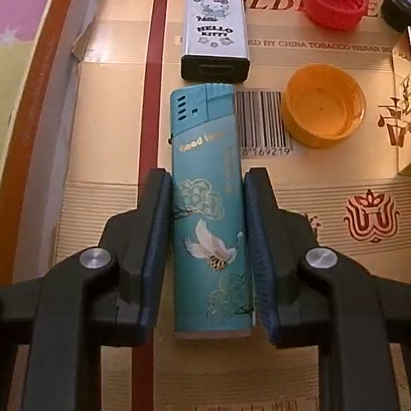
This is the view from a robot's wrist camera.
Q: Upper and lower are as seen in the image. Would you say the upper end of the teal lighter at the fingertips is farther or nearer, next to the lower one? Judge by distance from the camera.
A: Farther.
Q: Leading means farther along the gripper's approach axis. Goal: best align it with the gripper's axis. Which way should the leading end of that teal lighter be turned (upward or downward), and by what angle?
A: Turn it 40 degrees down.
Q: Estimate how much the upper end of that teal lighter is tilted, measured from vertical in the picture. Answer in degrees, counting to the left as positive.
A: 4
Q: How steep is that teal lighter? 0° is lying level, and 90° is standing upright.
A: 3 degrees.
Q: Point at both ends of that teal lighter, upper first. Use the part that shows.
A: (200, 82) and (215, 339)
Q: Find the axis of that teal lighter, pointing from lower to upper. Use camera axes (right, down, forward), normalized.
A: (-0.05, -0.96, 0.29)
